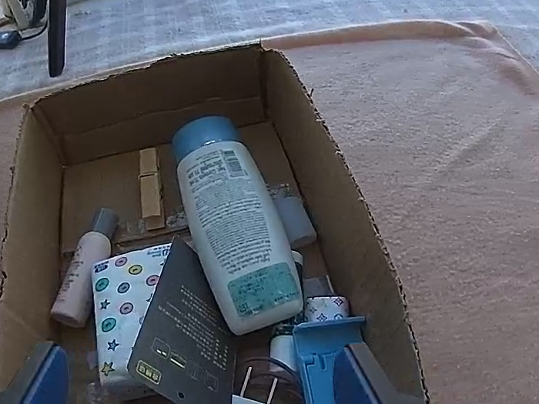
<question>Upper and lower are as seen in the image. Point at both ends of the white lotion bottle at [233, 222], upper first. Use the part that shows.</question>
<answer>[199, 118] and [266, 326]</answer>
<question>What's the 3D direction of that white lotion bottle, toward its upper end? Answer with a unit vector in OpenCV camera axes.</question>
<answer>x=-0.29, y=-0.74, z=0.61</answer>
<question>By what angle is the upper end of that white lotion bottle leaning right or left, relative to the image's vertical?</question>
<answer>18 deg left</answer>
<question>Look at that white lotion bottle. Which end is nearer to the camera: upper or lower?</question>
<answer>lower</answer>
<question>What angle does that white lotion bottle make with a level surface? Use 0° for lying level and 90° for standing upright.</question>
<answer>0 deg</answer>
